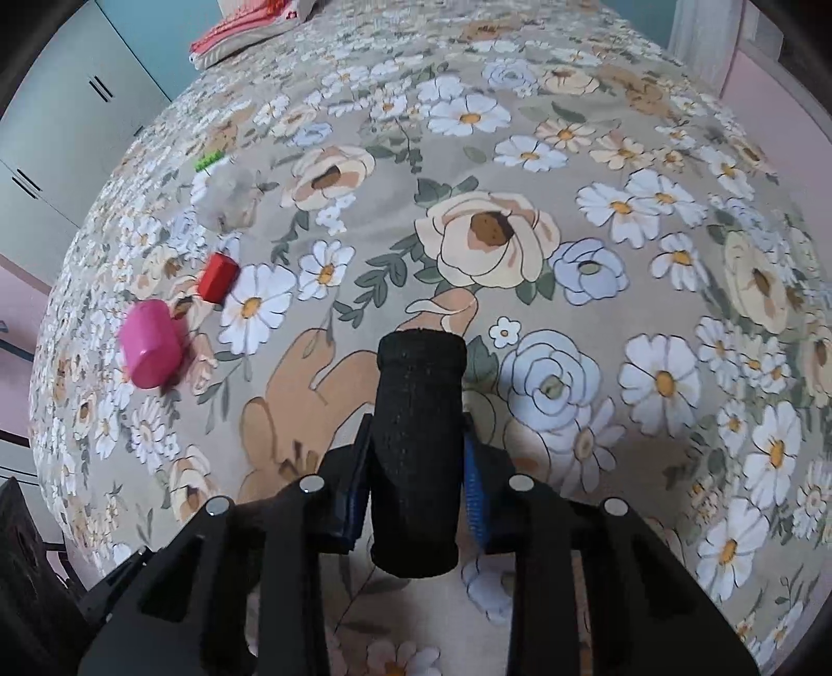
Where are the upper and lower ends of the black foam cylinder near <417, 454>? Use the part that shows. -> <416, 329> and <418, 577>
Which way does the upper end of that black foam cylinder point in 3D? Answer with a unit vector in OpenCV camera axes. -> (-0.01, -0.95, 0.32)
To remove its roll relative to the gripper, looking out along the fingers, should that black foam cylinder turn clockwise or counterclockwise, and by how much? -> turn it 1° CW
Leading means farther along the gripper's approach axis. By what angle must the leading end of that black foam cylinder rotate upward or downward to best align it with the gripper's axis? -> turn it 58° down
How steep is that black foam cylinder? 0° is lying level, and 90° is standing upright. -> 2°
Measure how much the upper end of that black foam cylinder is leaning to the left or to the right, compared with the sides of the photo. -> 1° left
